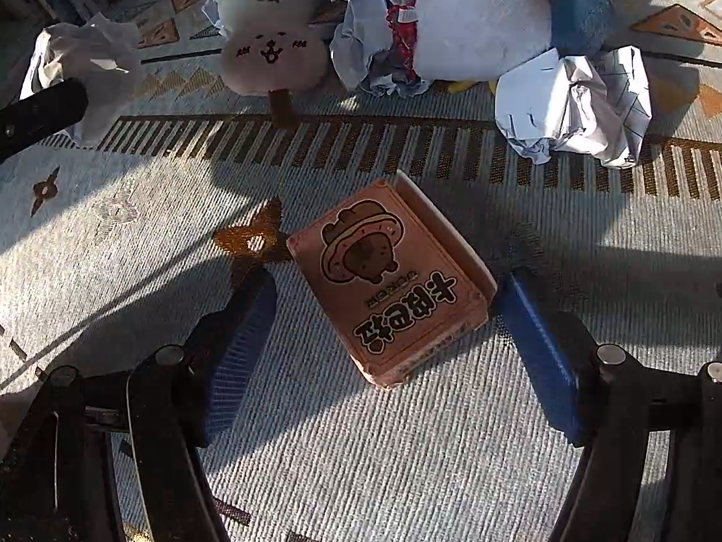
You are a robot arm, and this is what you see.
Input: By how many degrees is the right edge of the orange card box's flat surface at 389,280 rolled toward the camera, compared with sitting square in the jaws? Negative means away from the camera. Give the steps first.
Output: Normal (right, down, forward): [-0.24, -0.33, -0.91]
Line between the fingertips: [1.00, 0.01, -0.06]
Result: 11
